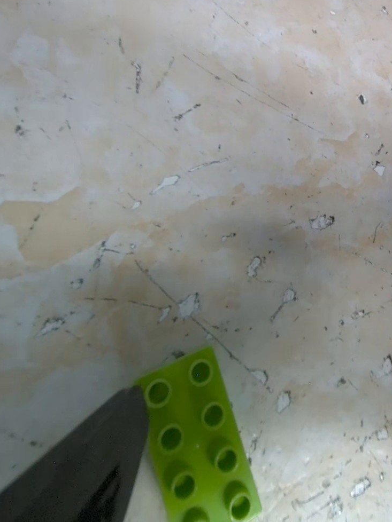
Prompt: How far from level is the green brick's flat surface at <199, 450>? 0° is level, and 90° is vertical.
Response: 0 deg

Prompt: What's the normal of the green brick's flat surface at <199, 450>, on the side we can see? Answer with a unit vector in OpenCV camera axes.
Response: (0.07, -0.17, -0.98)

